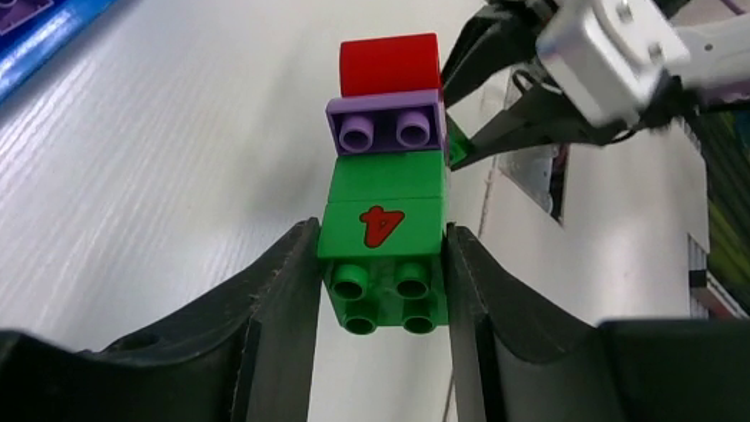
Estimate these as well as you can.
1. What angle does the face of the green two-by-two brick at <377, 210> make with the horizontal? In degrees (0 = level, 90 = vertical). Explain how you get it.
Normal (right, down, forward): x=-0.14, y=-0.71, z=-0.69
Up: x=0.67, y=-0.17, z=-0.72
Result: 58°.
